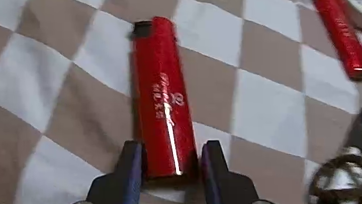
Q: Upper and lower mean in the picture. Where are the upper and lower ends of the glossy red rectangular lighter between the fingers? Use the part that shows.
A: (150, 17) and (172, 177)
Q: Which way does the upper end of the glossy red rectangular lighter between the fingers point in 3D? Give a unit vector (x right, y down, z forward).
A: x=-0.15, y=-0.86, z=0.49
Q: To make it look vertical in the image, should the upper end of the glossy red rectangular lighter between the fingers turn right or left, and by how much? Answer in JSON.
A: {"turn": "right", "degrees": 8}
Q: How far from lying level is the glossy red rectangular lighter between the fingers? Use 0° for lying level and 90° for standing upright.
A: 5 degrees
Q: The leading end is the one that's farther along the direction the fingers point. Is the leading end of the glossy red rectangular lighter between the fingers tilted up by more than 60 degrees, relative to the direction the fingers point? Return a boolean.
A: False
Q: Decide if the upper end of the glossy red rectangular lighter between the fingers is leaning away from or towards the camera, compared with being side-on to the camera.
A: Away
